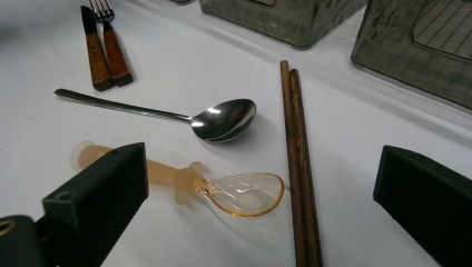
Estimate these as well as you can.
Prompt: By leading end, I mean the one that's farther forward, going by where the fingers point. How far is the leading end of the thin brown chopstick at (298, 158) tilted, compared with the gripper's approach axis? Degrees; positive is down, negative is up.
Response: -34

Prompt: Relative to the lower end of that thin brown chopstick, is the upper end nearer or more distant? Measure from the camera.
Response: More distant.

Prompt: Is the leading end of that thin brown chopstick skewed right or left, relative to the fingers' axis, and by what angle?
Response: 5 deg right.

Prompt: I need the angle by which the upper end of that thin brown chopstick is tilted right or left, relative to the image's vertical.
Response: 6 deg left.

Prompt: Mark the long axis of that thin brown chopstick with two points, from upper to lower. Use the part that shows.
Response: (288, 59) and (309, 266)

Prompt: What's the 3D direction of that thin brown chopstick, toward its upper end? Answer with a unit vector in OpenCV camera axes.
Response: [0.07, -0.79, 0.61]

